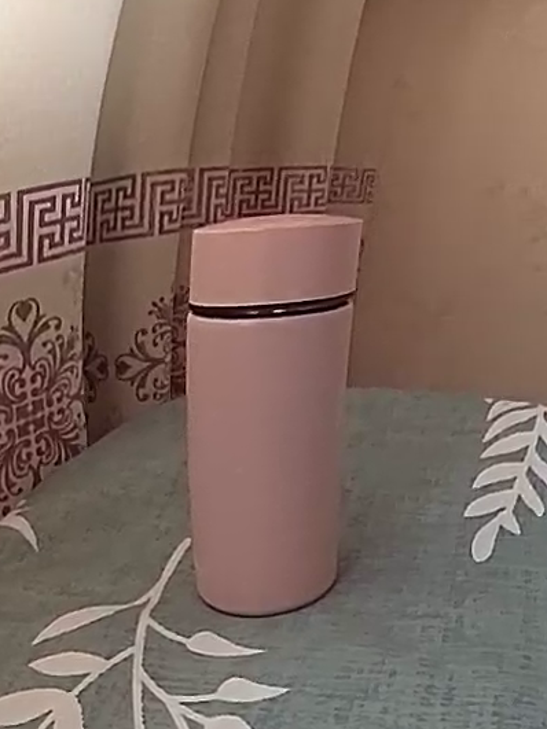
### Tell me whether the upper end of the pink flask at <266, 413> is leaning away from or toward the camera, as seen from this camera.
Toward

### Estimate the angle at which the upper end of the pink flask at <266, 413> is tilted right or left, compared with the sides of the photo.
Left by 1°

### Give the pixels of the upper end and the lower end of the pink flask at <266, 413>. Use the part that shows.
<272, 215> and <277, 613>

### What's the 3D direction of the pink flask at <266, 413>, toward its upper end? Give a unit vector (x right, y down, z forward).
(-0.05, -0.96, -0.27)

